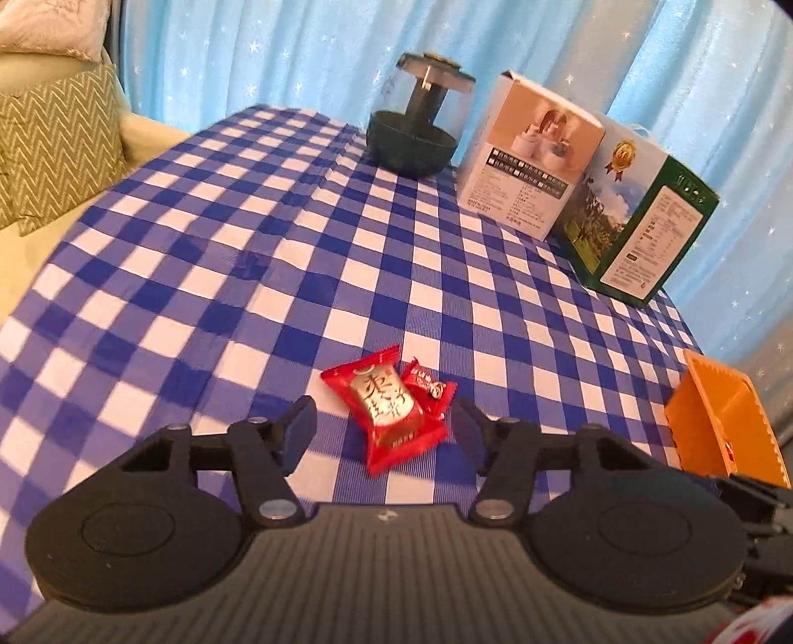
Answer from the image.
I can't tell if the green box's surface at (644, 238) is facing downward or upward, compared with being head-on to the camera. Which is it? Down
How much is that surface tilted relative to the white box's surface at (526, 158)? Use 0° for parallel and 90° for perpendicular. 8°
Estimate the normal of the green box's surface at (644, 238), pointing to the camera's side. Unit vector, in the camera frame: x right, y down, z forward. (-0.04, 0.70, -0.71)
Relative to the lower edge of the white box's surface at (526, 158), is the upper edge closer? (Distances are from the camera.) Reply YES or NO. YES
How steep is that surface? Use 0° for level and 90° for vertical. 87°
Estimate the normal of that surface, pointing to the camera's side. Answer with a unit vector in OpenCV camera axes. (-0.15, 0.64, -0.75)
